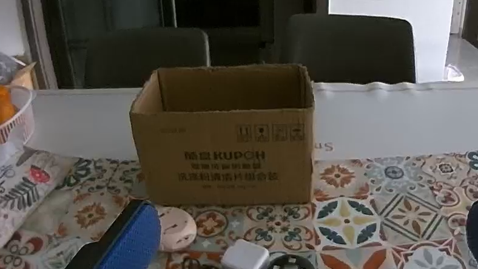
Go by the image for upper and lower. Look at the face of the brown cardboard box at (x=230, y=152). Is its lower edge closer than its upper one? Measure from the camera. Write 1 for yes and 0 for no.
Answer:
0
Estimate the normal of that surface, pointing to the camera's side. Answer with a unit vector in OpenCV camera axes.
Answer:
x=-0.08, y=0.54, z=-0.84
